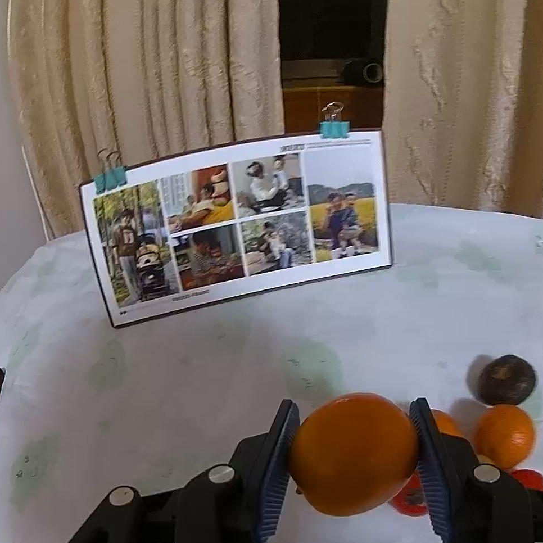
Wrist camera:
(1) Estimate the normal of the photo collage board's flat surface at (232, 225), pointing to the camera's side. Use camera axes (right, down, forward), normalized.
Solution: x=0.12, y=0.23, z=-0.97
